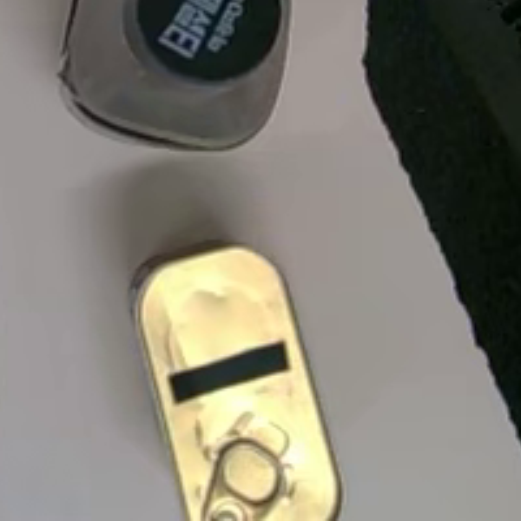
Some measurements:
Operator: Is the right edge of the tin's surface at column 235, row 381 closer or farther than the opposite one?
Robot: farther
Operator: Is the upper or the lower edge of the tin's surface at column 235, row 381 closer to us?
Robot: upper
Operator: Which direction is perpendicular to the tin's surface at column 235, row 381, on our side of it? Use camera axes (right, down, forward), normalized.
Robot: (0.20, 0.11, -0.97)
